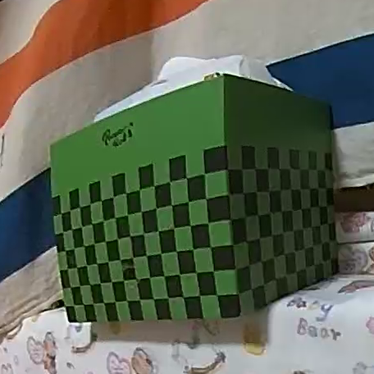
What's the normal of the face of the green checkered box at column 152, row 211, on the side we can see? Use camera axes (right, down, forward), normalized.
[-0.66, 0.04, -0.75]
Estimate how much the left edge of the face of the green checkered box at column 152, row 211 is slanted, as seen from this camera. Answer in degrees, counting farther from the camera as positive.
45
